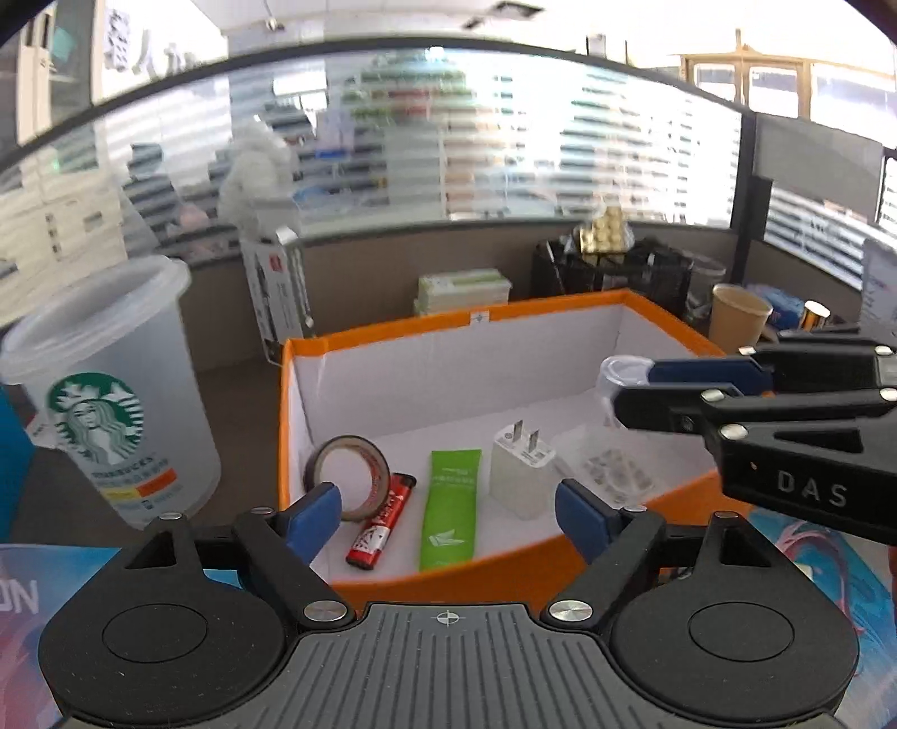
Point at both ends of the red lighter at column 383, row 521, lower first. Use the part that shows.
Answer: column 356, row 567 and column 410, row 475
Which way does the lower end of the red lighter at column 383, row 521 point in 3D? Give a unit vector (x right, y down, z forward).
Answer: [-0.36, 0.54, -0.76]
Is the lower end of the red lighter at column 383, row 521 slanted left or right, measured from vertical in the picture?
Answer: Left.
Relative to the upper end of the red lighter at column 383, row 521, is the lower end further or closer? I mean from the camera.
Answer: Closer.
